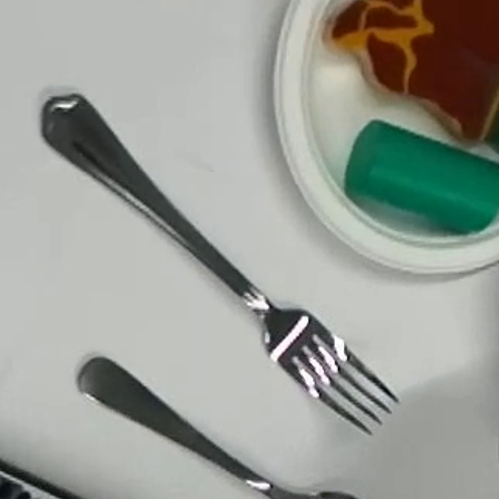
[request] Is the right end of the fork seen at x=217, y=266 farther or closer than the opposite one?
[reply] farther
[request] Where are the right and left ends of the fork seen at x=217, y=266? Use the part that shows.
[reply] x=381, y=422 and x=45, y=101
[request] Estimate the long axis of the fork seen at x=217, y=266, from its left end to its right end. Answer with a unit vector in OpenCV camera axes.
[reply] [0.70, 0.66, 0.26]
